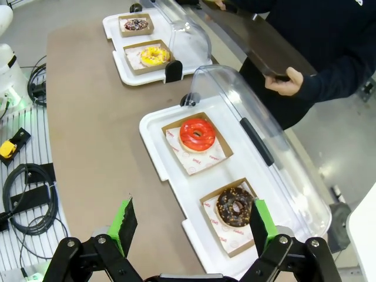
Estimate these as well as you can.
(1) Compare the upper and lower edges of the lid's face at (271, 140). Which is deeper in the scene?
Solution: the upper edge
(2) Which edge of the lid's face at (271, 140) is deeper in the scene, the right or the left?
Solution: the right edge
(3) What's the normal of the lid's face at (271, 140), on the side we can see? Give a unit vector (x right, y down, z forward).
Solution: x=0.29, y=-0.52, z=-0.80
